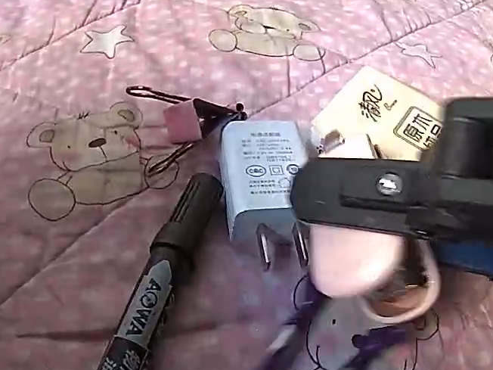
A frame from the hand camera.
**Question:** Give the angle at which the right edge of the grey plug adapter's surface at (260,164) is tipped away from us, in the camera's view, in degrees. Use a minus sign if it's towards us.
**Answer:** 5

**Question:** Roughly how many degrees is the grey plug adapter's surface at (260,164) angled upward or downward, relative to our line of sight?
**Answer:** upward by 43°

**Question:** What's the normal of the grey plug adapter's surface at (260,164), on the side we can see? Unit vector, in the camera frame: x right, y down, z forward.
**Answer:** x=0.04, y=-0.65, z=-0.76

